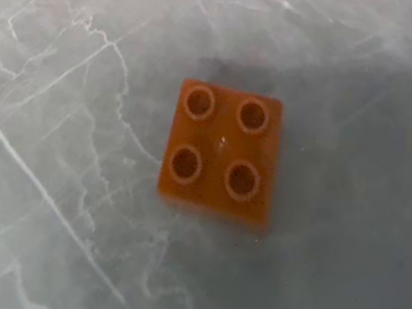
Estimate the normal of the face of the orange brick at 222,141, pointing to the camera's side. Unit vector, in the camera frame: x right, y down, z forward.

[-0.07, -0.27, -0.96]

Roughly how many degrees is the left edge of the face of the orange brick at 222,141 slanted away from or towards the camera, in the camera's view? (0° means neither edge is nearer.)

3° away

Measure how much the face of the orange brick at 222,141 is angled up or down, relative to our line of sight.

17° up

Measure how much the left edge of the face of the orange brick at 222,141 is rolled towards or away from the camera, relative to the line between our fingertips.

7° away

